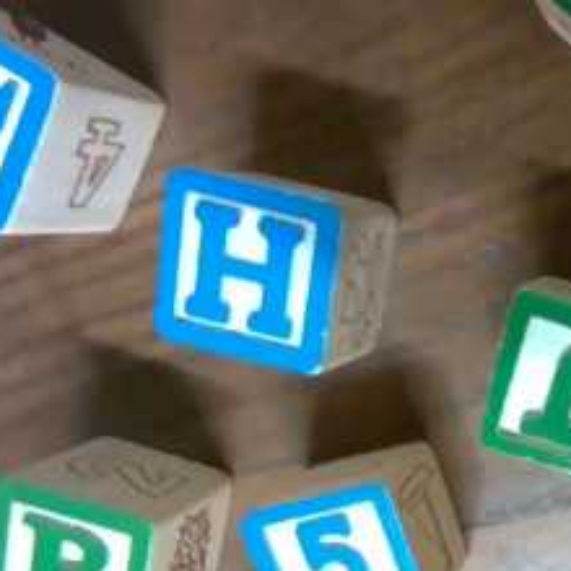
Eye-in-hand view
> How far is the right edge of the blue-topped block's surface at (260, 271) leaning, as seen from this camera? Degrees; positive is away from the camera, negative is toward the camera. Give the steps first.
Normal (right, down, forward): x=-0.42, y=0.10, z=-0.90
Result: -26
